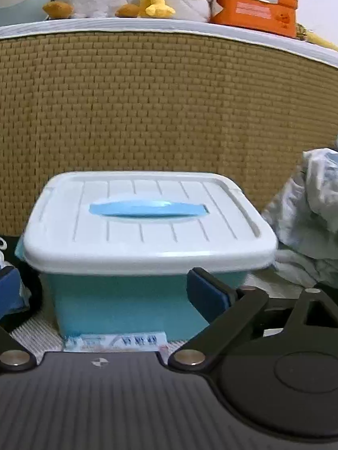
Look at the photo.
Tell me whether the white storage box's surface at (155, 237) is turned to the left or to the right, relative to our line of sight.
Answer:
Right
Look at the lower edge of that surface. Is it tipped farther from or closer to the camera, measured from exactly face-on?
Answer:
Closer
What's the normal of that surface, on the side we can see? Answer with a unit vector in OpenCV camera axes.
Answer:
[0.11, -0.86, -0.51]
